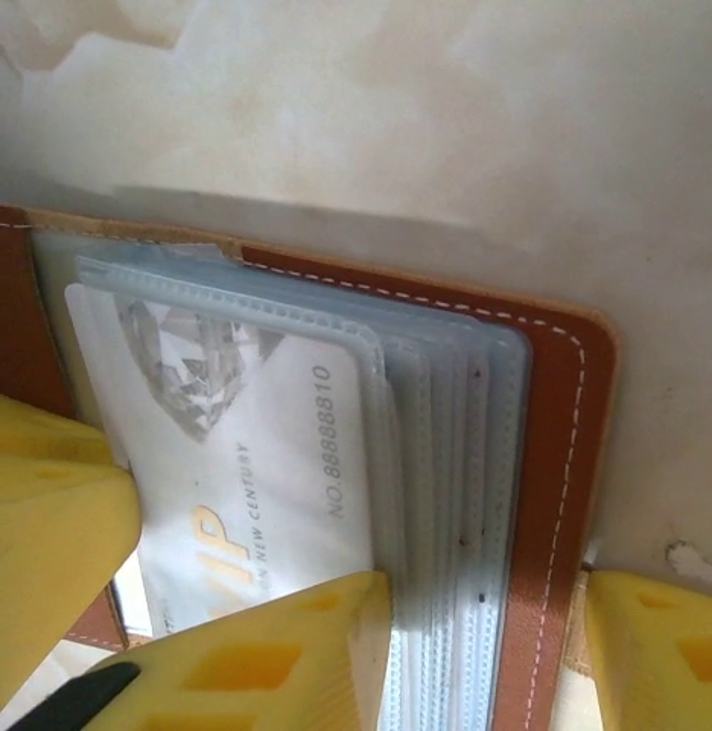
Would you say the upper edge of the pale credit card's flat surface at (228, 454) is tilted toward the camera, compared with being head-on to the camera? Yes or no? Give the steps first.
Normal (right, down, forward): x=-0.53, y=0.38, z=-0.76
Result: yes

